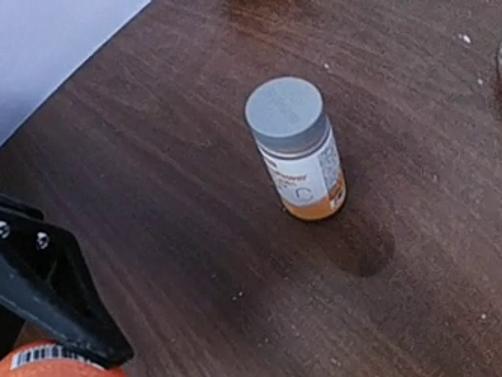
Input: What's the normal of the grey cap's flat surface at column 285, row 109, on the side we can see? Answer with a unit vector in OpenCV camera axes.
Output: x=-0.26, y=-0.51, z=-0.82
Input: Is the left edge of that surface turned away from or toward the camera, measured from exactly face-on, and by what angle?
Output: away from the camera by 16 deg
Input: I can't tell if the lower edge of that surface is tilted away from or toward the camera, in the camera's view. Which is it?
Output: toward the camera
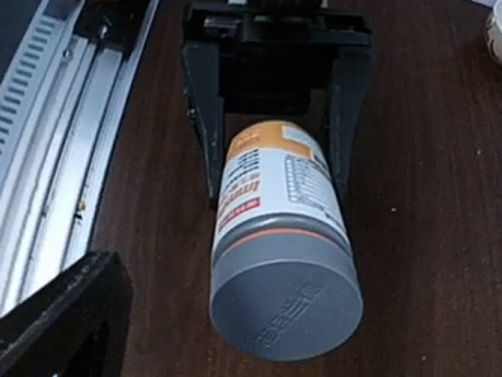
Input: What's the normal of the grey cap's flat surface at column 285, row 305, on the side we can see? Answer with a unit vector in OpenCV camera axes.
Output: x=0.00, y=0.48, z=-0.88
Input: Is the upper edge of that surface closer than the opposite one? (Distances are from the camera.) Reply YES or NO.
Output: YES
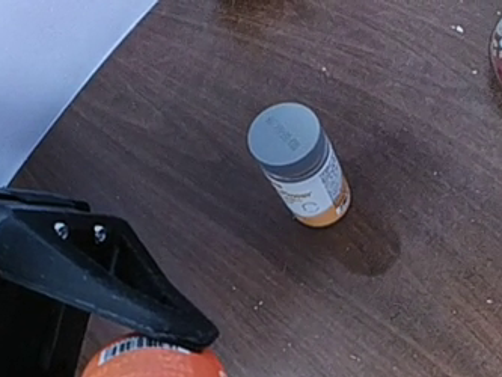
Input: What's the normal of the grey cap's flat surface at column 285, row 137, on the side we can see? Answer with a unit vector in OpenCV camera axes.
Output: x=-0.36, y=-0.42, z=-0.84
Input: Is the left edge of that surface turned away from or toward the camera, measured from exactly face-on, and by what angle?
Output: away from the camera by 20 deg
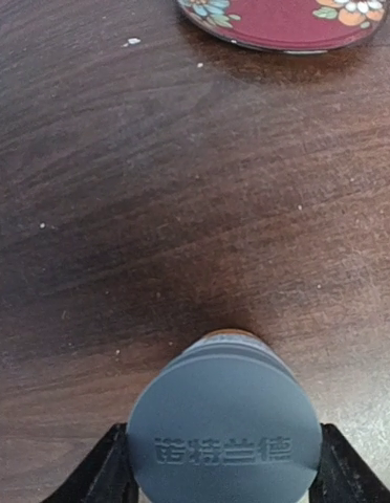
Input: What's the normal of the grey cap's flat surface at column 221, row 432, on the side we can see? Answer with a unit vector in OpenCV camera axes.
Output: x=-0.12, y=-0.14, z=-0.98
